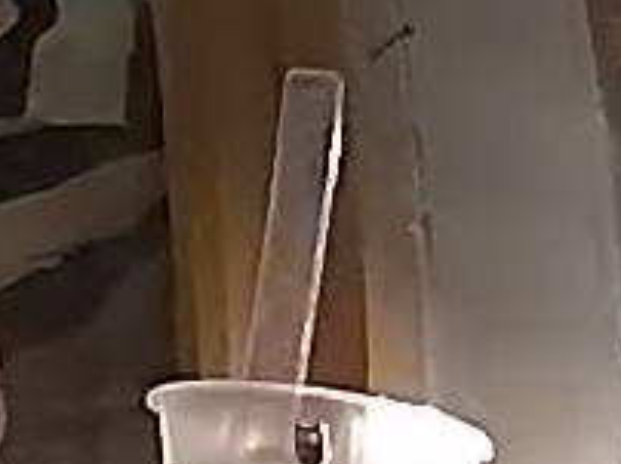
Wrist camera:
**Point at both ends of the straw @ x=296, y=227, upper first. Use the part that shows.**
x=316, y=66 and x=271, y=387

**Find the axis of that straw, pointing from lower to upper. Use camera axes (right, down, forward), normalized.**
(0.23, -0.97, 0.02)

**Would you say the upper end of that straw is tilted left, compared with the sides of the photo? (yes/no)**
No.

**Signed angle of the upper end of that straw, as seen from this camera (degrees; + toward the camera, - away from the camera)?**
-1

